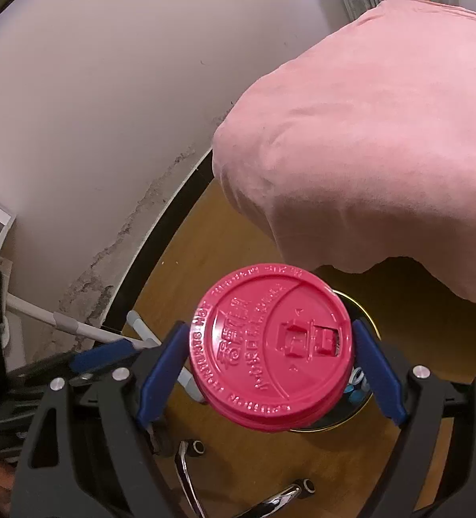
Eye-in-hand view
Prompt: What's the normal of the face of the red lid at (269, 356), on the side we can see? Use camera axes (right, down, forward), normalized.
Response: [-0.08, -0.70, -0.71]

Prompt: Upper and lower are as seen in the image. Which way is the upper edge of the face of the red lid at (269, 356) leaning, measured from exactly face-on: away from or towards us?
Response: away from us

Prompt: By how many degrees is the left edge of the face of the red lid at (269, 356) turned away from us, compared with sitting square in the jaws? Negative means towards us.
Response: -1

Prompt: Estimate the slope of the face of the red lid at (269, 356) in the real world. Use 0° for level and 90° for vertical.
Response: 30°

